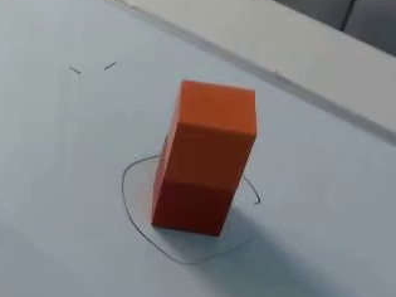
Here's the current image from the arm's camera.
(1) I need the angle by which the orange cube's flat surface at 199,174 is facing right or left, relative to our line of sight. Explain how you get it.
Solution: Normal (right, down, forward): [-0.05, 0.65, -0.76]
Result: left by 4 degrees
